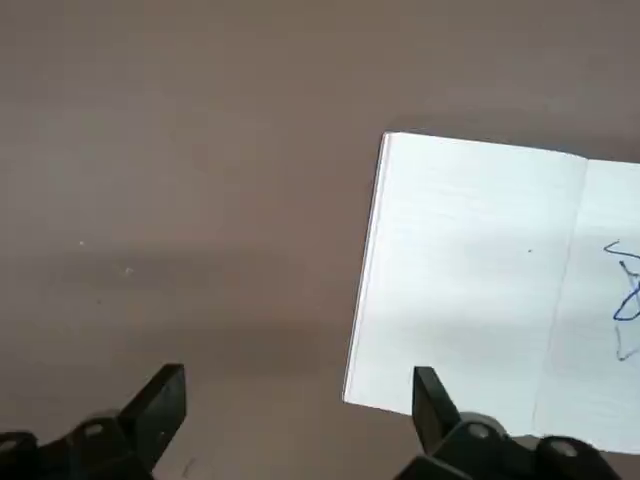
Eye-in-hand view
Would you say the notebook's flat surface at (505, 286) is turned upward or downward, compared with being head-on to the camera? Downward
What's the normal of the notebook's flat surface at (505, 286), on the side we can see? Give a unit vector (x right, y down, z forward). [-0.10, 0.10, -0.99]
